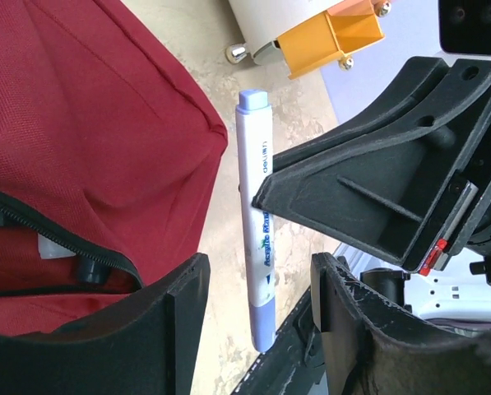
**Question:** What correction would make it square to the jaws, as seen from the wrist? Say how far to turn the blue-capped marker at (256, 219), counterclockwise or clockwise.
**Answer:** Turn it 1 degree clockwise

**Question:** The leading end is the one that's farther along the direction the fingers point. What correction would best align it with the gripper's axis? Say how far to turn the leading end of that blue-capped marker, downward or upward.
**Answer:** Turn it 66 degrees downward

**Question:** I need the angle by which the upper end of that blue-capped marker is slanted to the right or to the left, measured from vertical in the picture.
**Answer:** 2 degrees to the left

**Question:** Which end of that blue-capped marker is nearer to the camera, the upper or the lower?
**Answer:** The upper end

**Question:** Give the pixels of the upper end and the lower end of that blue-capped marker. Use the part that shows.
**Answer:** (251, 90) and (262, 351)

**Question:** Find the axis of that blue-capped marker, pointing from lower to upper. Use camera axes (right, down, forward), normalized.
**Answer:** [-0.05, -0.92, -0.39]

